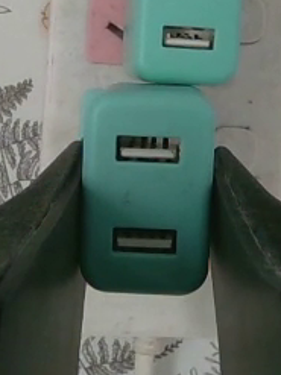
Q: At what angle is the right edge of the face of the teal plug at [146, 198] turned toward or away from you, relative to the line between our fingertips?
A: Away from me by 3 degrees
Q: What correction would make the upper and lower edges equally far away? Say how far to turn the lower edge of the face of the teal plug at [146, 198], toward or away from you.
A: Turn it toward me by 10 degrees
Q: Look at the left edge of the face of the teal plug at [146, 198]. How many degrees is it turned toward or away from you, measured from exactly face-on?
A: Toward me by 2 degrees
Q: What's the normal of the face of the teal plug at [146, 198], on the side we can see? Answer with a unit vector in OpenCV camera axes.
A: [0.02, 0.15, -0.99]
